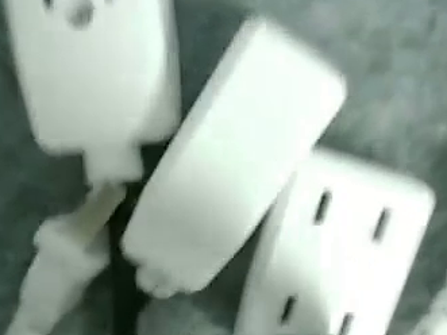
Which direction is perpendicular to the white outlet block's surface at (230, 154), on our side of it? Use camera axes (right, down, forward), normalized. [-0.16, 0.06, -0.99]
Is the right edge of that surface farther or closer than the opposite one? Closer.
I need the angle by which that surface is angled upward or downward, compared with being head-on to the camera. 3 deg downward.
